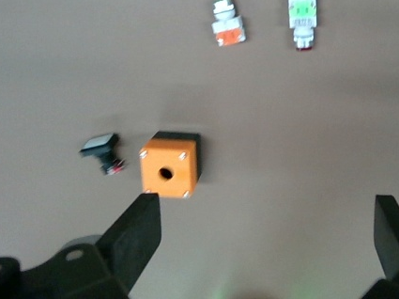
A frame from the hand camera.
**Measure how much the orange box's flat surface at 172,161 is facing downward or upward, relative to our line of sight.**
29 deg down.

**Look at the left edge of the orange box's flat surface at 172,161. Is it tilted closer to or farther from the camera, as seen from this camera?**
Farther.

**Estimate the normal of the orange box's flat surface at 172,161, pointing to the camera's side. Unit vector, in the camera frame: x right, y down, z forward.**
(-0.26, 0.44, -0.86)

